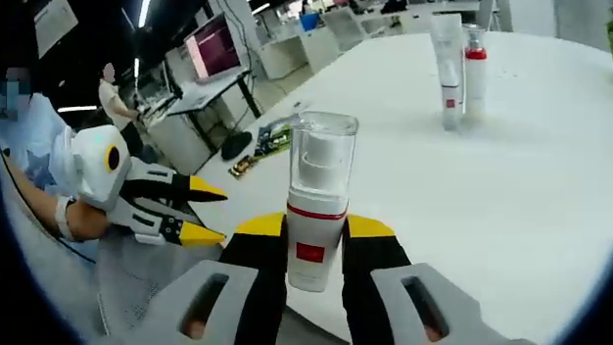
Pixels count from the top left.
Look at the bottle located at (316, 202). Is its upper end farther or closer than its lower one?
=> closer
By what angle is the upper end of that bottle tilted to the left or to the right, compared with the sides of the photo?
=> right by 7 degrees
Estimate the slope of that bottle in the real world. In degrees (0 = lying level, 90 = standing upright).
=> 62 degrees
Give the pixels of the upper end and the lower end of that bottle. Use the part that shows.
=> (326, 112) and (304, 290)
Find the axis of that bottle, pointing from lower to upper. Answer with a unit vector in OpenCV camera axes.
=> [0.08, -0.88, -0.47]
